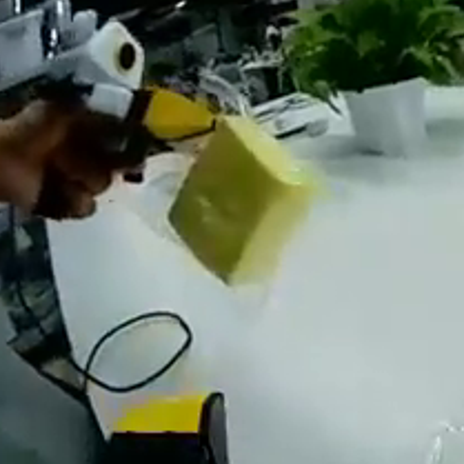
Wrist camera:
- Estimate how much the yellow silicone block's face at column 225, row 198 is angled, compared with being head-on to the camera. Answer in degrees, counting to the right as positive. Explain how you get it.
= Normal (right, down, forward): (-0.66, -0.06, -0.75)
Result: -42
